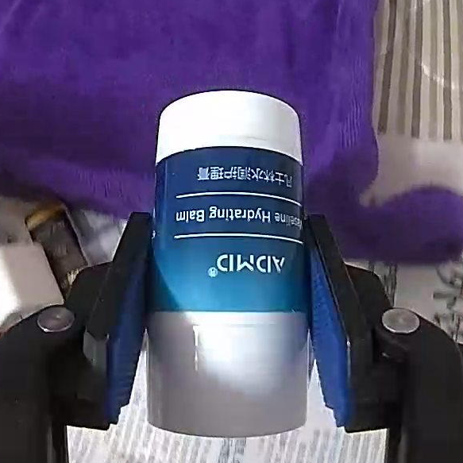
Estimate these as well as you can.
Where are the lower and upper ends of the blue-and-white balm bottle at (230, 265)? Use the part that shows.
(224, 437) and (235, 91)
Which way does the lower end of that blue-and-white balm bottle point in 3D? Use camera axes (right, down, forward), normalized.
x=-0.03, y=0.97, z=-0.23
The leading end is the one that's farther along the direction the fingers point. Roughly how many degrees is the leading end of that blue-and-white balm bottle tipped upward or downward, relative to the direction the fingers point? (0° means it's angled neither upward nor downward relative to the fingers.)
Up by 47°
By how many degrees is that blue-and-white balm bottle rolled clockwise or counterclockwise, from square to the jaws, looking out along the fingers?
CW by 2°
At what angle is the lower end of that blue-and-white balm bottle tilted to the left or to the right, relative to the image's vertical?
Left by 2°
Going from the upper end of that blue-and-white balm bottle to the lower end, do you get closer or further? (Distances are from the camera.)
Closer
